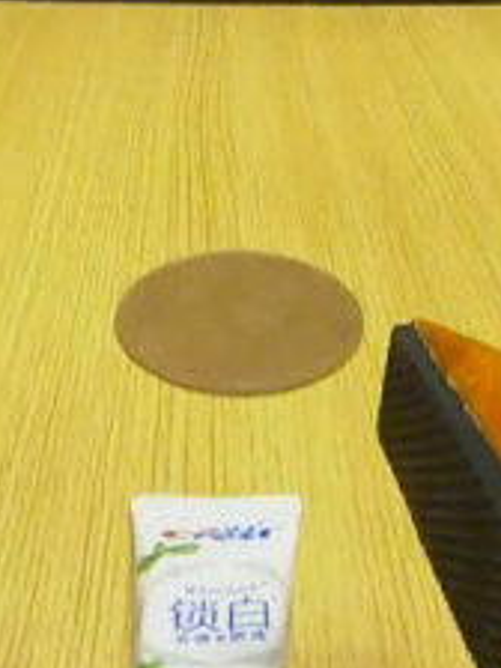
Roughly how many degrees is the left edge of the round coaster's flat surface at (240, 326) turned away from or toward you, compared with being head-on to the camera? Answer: 3° toward
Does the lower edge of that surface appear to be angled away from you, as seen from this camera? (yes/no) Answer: no
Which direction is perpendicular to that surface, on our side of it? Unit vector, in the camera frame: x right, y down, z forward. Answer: x=0.04, y=-0.73, z=-0.68
